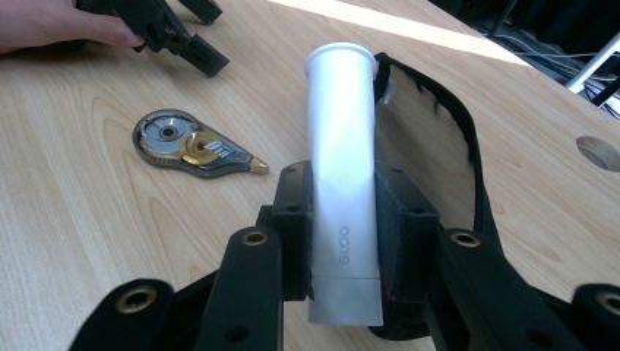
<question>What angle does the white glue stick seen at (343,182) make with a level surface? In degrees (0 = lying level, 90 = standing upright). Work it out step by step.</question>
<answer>Ends: upper (340,42); lower (346,325)
Axis, lower to upper (right, down, forward): x=0.01, y=-0.95, z=0.32
Up: x=0.16, y=-0.59, z=-0.79
Result: 18 degrees</answer>
